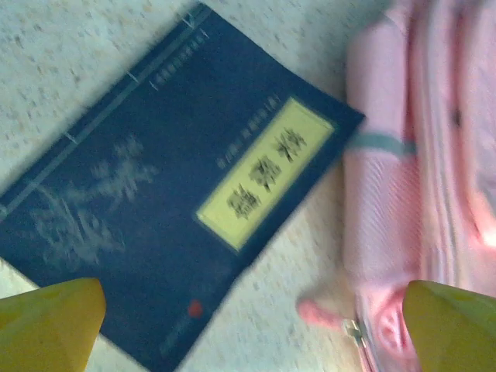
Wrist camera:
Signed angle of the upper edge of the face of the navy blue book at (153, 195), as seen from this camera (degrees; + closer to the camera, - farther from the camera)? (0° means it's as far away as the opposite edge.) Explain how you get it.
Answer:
Normal (right, down, forward): (0.18, -0.14, -0.97)
Result: -6
